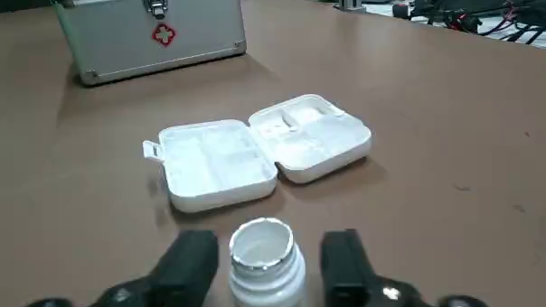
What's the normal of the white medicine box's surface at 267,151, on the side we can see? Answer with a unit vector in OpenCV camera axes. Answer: [-0.16, -0.85, -0.51]
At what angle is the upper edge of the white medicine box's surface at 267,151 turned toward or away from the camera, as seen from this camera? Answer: Away from the camera by 59°
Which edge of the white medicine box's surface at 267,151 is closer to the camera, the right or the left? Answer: The right edge
